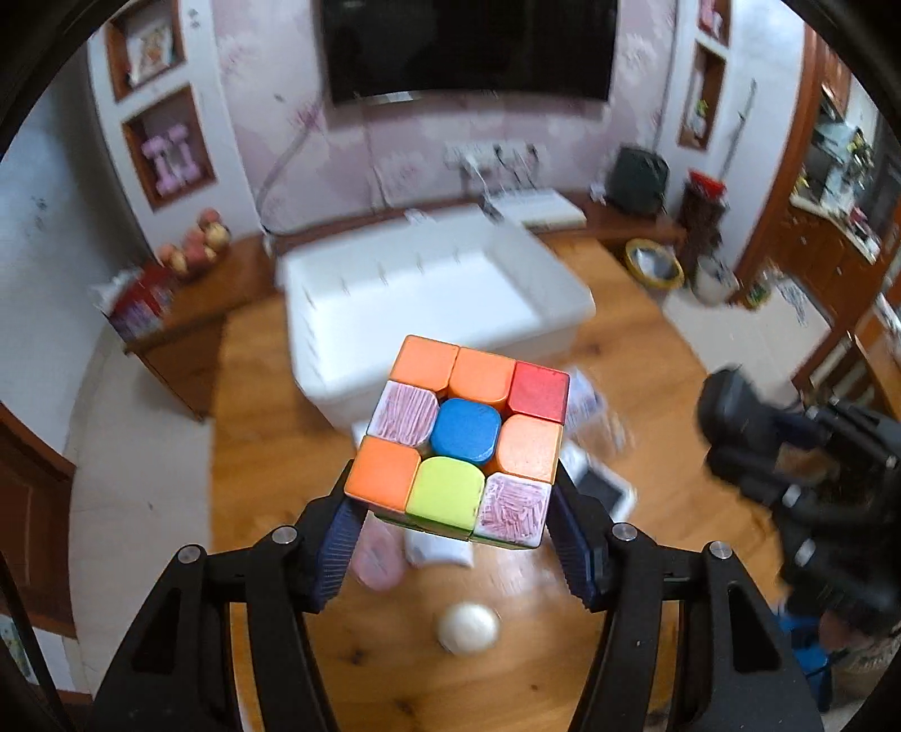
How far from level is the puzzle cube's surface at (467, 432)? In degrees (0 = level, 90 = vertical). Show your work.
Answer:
Normal (right, down, forward): (-0.05, -0.49, -0.87)
Up: (-0.01, -0.61, -0.79)
Result: 9 degrees
